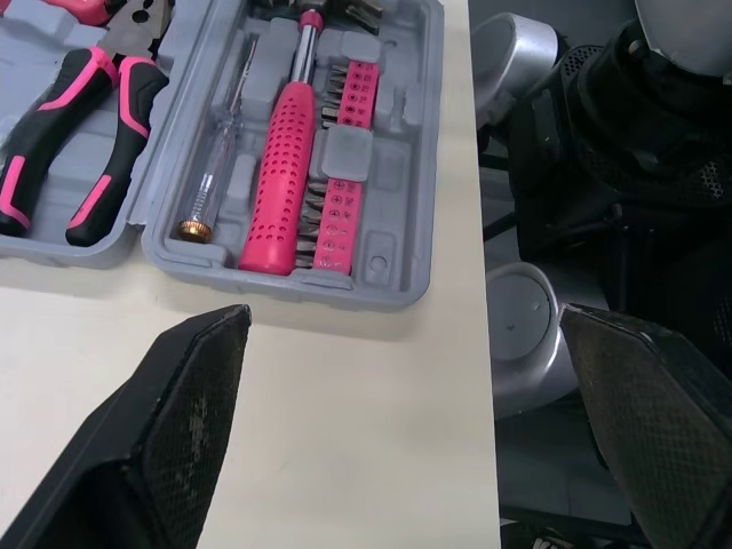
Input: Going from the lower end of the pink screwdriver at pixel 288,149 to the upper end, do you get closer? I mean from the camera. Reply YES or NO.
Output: NO
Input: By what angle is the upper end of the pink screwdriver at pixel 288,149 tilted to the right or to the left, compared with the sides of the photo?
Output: 10° right.
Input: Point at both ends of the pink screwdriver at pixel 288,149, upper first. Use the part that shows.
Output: 312,9 and 267,273
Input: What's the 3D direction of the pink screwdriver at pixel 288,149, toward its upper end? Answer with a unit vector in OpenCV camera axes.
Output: (0.07, -0.92, 0.39)
